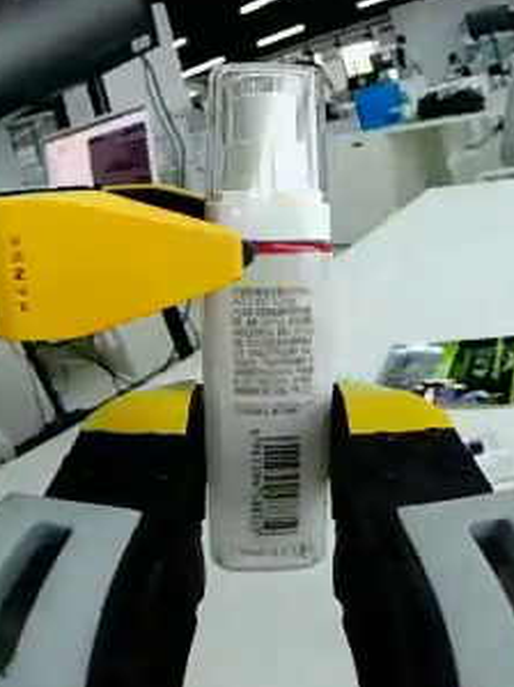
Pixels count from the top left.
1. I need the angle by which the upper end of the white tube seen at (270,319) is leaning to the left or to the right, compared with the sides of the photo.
right by 1°
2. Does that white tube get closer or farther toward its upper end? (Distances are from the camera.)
closer
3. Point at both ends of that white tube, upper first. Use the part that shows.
(275,65) and (264,569)
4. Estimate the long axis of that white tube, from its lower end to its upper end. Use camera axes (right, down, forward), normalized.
(0.02, -0.99, -0.16)
